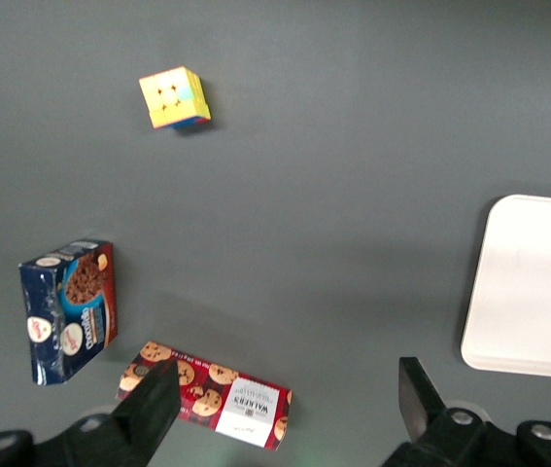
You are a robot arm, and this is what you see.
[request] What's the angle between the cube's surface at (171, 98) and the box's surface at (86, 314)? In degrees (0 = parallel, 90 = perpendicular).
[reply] 79 degrees
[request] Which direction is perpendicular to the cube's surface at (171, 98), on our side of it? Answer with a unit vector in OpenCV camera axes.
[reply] (-0.06, 0.23, -0.97)
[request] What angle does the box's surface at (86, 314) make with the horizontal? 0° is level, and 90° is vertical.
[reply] 83 degrees
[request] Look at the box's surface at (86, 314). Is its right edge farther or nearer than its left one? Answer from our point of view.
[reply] farther
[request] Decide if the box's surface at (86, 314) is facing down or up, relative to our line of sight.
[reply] down
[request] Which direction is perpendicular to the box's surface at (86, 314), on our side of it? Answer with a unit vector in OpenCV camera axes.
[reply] (0.97, 0.12, -0.23)
